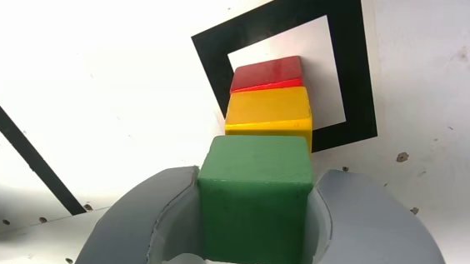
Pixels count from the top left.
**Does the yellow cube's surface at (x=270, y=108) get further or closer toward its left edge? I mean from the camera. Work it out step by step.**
Normal (right, down, forward): [-0.15, -0.86, -0.48]
Result: further

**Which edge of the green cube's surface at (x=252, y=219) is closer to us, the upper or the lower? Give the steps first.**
Normal (right, down, forward): [-0.14, 0.29, -0.95]
Result: the upper edge

